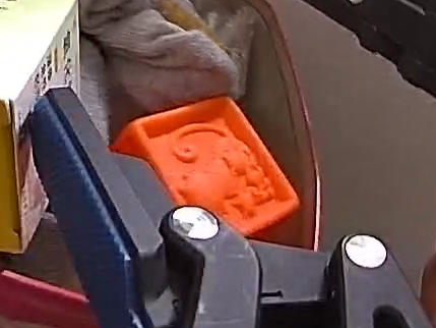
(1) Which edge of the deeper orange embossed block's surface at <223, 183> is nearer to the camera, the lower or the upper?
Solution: Lower.
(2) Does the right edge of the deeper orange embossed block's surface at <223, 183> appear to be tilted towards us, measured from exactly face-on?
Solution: No.
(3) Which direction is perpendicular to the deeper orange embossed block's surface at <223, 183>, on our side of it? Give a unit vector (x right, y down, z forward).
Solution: (0.55, -0.52, -0.65)
